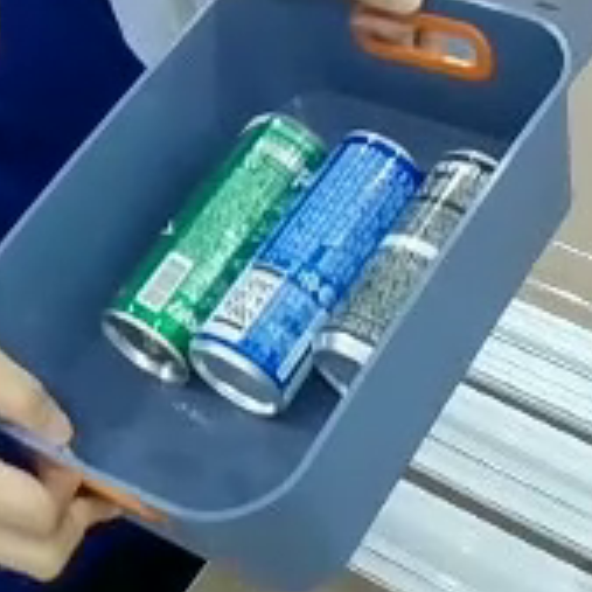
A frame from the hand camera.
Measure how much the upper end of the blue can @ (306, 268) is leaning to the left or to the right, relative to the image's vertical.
Right by 33°
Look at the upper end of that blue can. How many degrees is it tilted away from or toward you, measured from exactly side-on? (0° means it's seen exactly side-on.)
Away by 26°
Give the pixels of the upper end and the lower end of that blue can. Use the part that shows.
(392, 140) and (223, 397)
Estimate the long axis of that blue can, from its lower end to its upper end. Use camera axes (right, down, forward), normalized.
(0.49, -0.76, 0.42)
